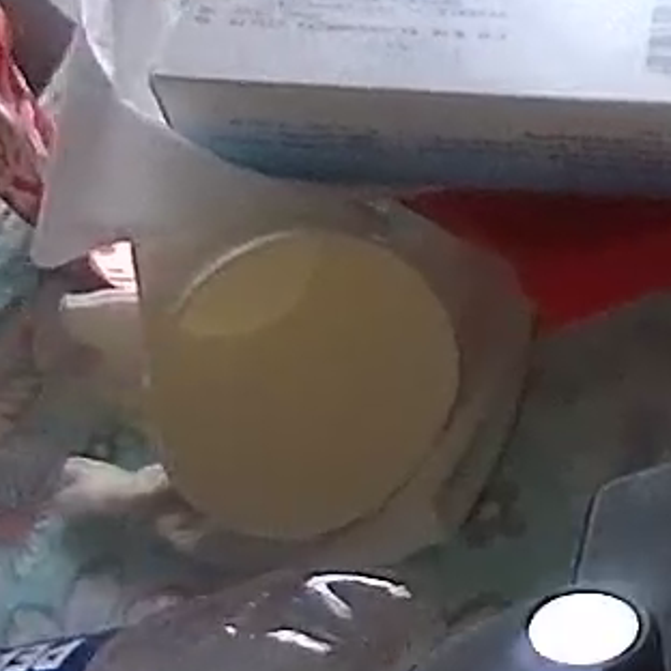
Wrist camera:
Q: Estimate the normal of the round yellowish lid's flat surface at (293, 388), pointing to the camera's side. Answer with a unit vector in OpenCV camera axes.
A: x=0.20, y=0.44, z=-0.87
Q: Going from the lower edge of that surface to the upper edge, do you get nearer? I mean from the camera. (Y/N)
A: Y
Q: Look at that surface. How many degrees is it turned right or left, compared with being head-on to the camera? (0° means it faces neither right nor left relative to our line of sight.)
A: 11° right
